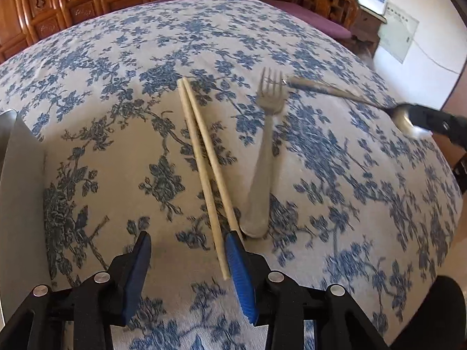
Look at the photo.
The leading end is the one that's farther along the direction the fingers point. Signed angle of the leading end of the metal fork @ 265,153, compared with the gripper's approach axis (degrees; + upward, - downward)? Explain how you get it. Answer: Ends: upper 273,69; lower 250,237
Axis, lower to upper (right, down, forward): [0.21, -0.81, 0.55]
Fingers: [-0.21, -0.23, 0.95]
Result: 46
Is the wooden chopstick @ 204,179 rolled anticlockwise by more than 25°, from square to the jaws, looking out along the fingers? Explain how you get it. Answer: Ends: upper 179,79; lower 226,279
Axis, lower to upper (right, down, forward): [-0.26, -0.84, 0.47]
Fingers: [-0.21, -0.23, 0.95]
Result: No
